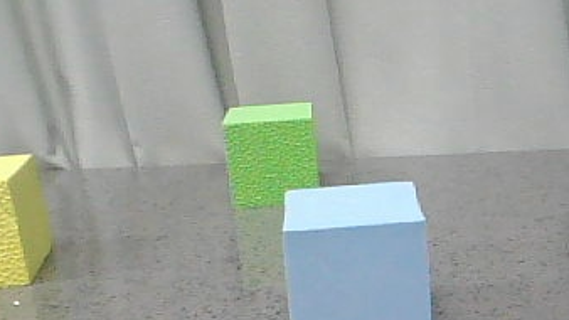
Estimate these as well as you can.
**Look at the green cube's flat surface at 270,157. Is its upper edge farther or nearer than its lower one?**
nearer

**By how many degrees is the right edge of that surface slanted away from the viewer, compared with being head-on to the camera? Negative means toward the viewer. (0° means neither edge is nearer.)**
-2

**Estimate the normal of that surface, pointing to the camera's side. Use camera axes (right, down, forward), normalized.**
(-0.02, 0.26, -0.96)

